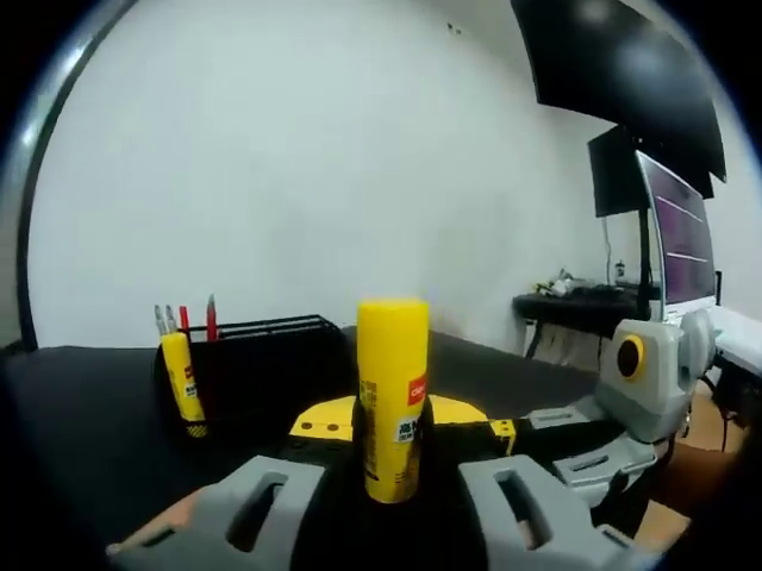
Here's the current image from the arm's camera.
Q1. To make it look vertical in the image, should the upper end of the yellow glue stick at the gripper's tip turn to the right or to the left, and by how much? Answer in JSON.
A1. {"turn": "left", "degrees": 1}

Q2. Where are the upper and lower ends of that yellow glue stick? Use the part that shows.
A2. <395, 300> and <390, 502>

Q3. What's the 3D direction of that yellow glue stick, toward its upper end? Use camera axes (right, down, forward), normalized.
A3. [0.01, -1.00, -0.04]

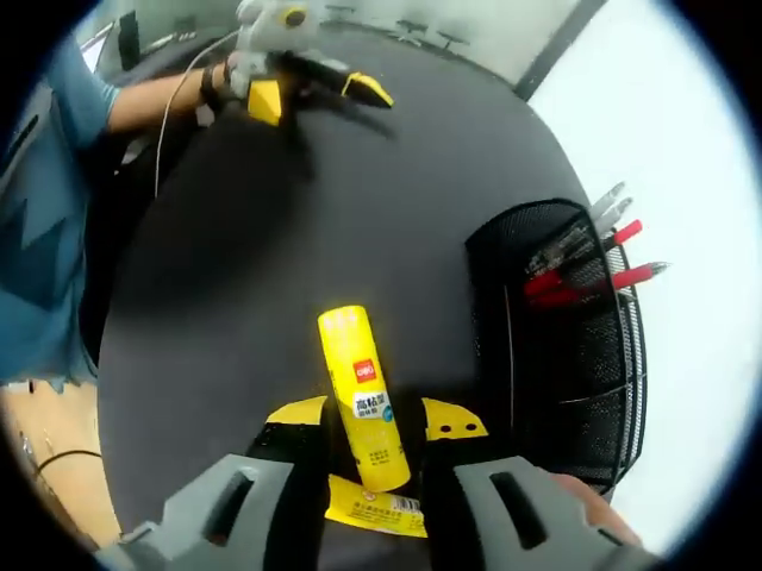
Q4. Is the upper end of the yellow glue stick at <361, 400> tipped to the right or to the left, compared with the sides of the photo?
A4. left

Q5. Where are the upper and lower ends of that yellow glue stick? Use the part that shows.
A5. <337, 308> and <390, 489>

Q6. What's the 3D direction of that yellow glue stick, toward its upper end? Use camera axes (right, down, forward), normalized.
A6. [-0.27, -0.93, 0.27]

